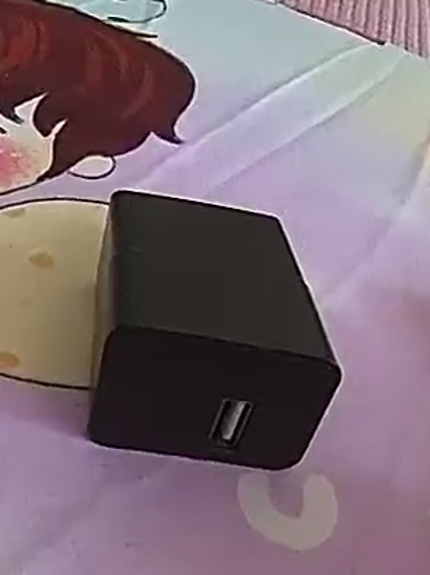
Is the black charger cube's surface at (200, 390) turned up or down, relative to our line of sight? down
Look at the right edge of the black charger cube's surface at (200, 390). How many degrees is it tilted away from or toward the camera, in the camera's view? away by 8 degrees
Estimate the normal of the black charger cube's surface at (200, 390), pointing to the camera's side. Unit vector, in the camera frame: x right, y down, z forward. [0.13, 0.52, -0.85]
